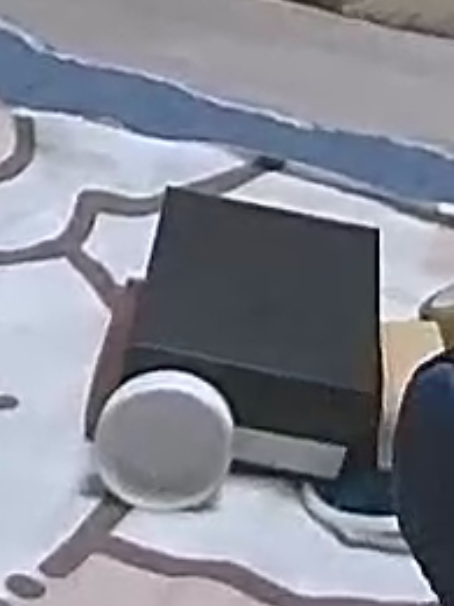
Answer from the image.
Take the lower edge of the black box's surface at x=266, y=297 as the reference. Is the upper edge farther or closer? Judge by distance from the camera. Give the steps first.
Normal (right, down, forward): x=0.19, y=-0.79, z=-0.58
Result: Farther
